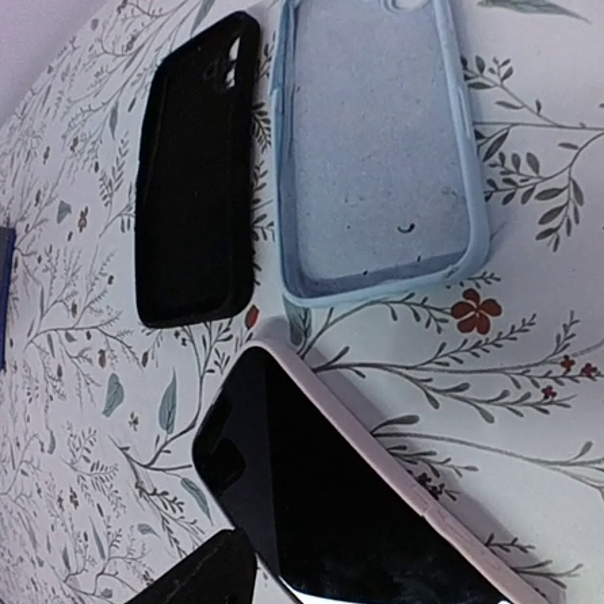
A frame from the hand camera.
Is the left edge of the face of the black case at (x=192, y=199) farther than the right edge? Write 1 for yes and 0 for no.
1
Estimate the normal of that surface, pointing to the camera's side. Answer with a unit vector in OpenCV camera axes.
[-0.62, -0.07, -0.78]
